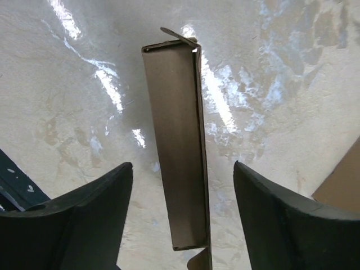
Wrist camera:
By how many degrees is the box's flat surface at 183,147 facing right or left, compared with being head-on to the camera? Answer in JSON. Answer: {"direction": "right", "degrees": 5}
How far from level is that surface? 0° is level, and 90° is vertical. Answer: 2 degrees.
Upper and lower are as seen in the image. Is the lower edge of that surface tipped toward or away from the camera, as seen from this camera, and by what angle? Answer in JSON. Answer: {"direction": "away", "degrees": 26}
